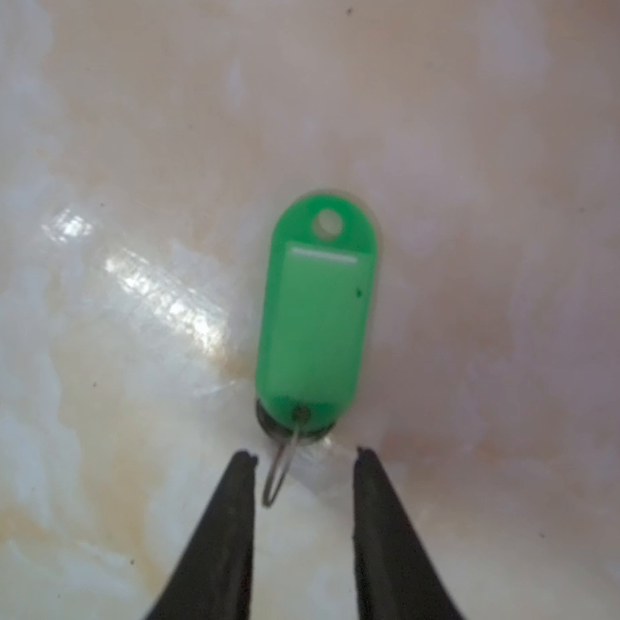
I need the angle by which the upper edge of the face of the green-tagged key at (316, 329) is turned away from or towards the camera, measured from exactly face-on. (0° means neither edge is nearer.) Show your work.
Normal (right, down, forward): (-0.01, 0.34, -0.94)
Result: Towards the camera by 22°
